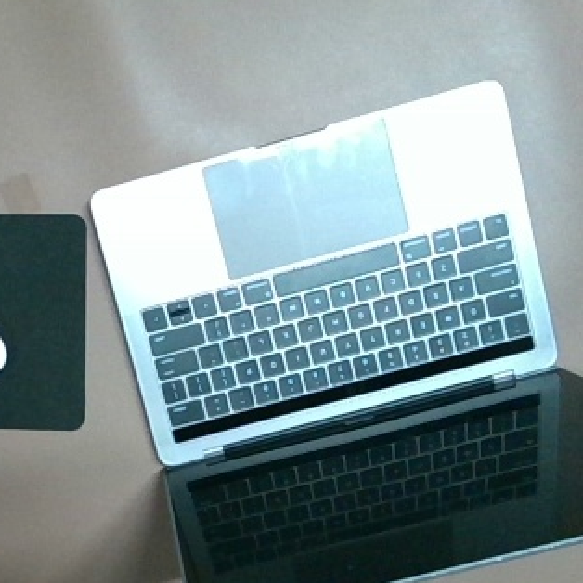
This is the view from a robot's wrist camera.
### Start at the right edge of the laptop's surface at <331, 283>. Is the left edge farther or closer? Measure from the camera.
Closer.

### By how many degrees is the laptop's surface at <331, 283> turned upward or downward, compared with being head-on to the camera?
Upward by 1 degree.

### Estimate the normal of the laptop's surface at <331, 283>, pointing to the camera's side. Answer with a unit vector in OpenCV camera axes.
[0.21, -0.01, -0.98]

